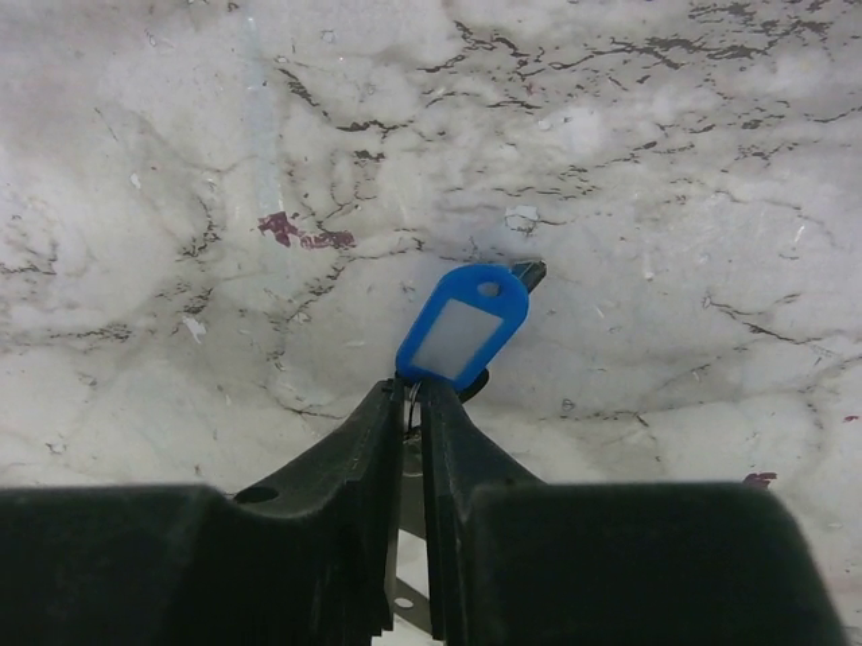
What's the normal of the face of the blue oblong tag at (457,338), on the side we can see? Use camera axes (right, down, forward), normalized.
(-0.20, 0.58, -0.79)

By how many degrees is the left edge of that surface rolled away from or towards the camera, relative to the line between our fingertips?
Away from the camera by 11 degrees

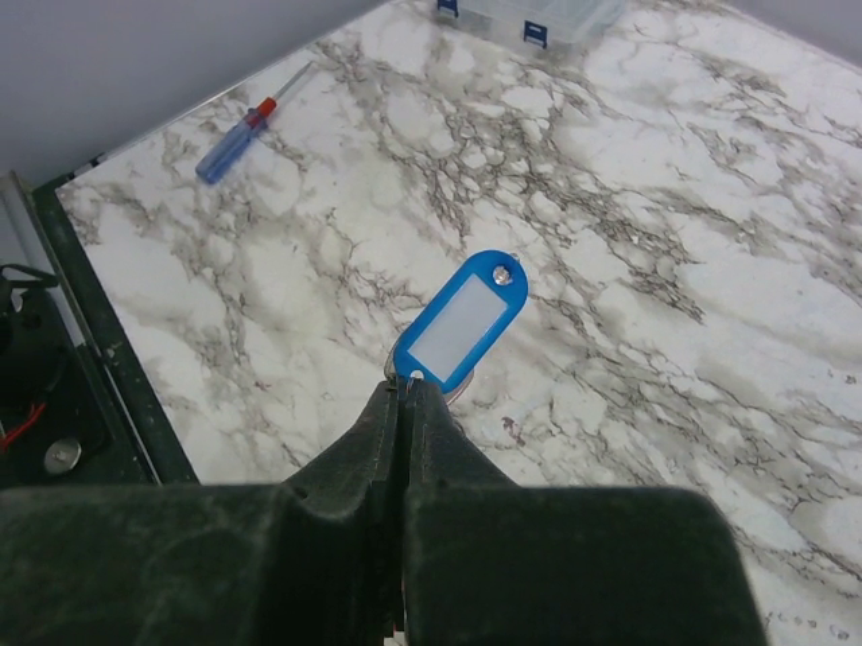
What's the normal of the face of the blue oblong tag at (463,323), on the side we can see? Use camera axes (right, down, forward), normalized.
(0.16, -0.12, -0.98)

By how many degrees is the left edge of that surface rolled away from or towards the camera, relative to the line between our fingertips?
Towards the camera by 10 degrees

